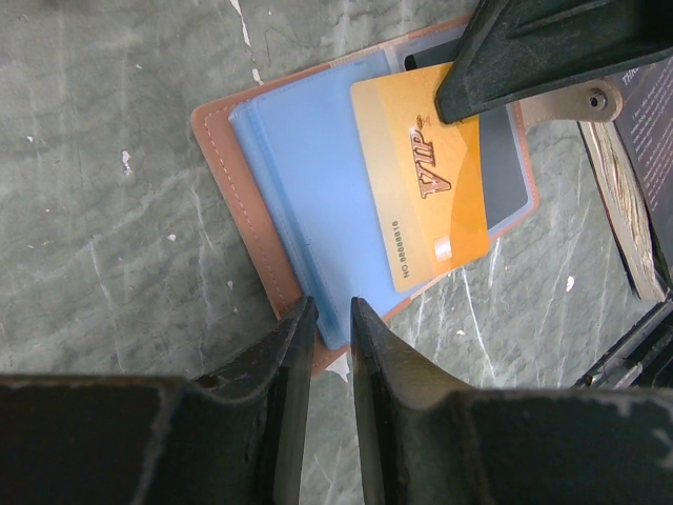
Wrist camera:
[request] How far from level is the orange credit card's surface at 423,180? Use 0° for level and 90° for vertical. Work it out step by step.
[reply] Normal (right, down, forward): [0.48, 0.15, -0.86]
Up: [0.54, 0.10, -0.84]
Result: 4°
